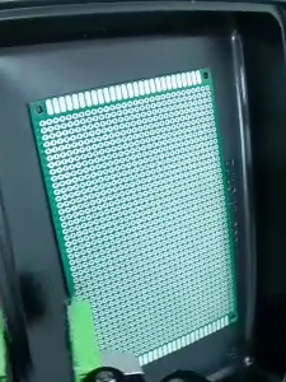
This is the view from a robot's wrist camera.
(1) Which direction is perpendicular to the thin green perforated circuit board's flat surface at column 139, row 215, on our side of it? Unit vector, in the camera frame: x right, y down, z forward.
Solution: (0.52, 0.14, -0.84)
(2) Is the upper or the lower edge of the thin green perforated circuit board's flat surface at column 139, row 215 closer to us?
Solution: upper
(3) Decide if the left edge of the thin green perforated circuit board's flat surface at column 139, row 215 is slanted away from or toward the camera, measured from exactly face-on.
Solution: toward
